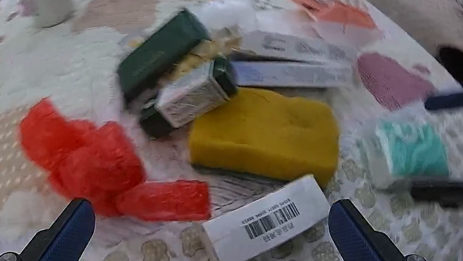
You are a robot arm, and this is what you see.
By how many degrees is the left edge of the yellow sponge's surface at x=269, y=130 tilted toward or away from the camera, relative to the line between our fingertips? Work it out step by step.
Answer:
Normal (right, down, forward): [0.08, -0.63, -0.77]
Line between the fingertips: [1.00, 0.01, 0.08]
Result: 1 deg toward.
